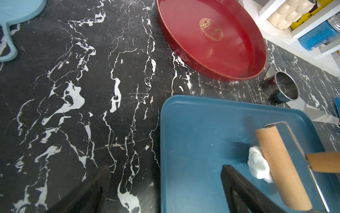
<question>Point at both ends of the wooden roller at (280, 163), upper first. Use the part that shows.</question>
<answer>(264, 128) and (301, 210)</answer>
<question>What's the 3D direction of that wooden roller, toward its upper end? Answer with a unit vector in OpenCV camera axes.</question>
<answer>x=-0.20, y=-0.93, z=0.32</answer>
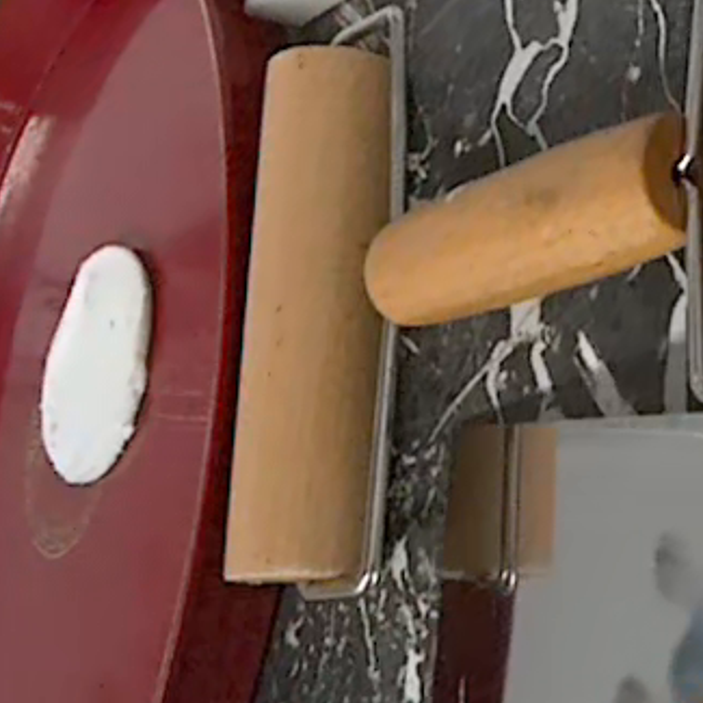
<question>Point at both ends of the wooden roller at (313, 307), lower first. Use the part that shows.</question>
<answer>(298, 588) and (327, 45)</answer>
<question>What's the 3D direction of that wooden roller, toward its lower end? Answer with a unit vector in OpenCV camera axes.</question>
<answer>x=-0.01, y=0.99, z=-0.15</answer>
